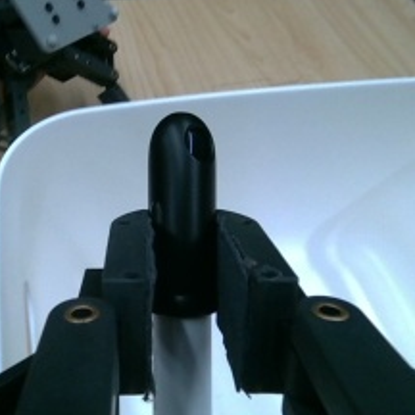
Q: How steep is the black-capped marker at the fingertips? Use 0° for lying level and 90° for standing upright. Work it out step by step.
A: Ends: lower x=187, y=316; upper x=179, y=112
Axis, upper to lower (right, down, forward): x=0.05, y=0.99, z=-0.11
Up: x=0.21, y=-0.54, z=-0.81
Result: 26°
